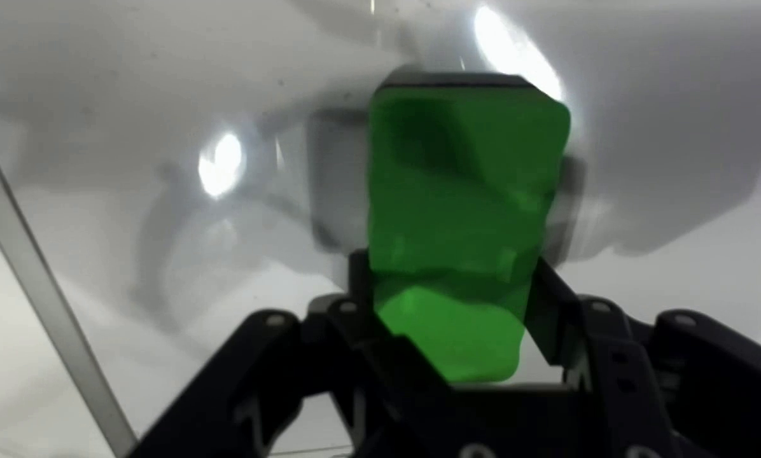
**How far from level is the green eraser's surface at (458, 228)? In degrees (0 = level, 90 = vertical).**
3 deg.

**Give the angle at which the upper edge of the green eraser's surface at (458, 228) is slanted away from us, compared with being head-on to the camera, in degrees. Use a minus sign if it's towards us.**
-24

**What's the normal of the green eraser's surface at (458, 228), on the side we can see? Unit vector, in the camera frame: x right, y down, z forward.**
[0.01, 0.41, -0.91]

